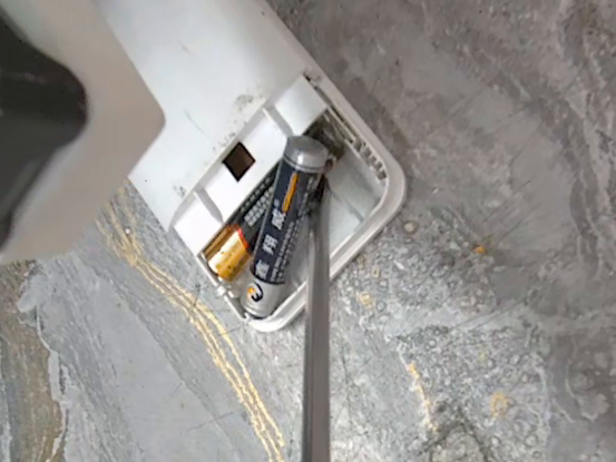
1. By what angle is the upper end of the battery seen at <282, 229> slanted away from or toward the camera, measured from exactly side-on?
21 degrees toward.
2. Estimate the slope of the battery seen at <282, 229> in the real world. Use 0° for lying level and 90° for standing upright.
15 degrees.
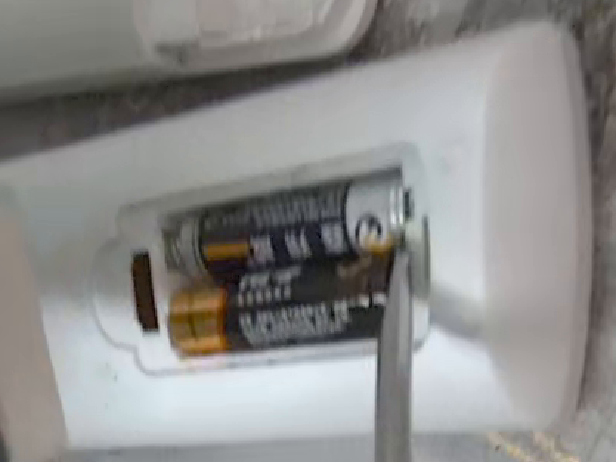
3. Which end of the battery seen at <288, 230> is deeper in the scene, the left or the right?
Left.
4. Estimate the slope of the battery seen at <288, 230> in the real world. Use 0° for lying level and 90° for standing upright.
2 degrees.
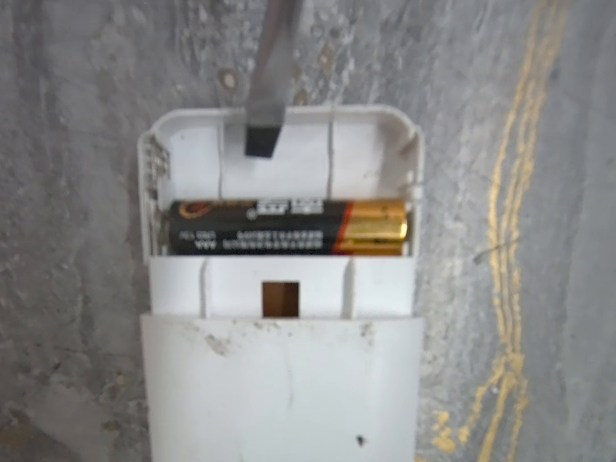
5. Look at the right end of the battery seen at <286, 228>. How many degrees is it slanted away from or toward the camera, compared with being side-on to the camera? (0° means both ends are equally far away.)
2 degrees away.
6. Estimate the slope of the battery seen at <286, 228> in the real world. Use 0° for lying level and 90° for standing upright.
0 degrees.
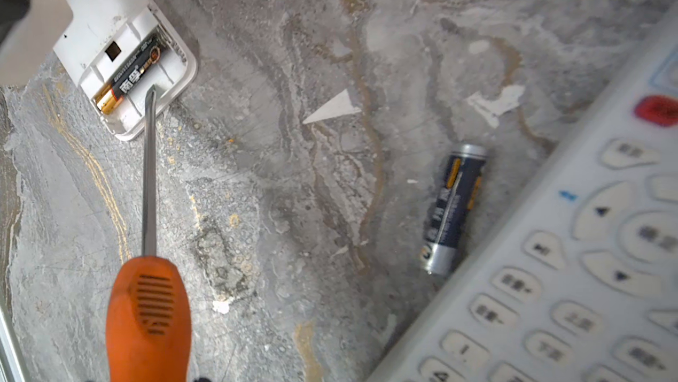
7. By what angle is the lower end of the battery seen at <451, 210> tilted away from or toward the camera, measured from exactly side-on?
1 degree away.
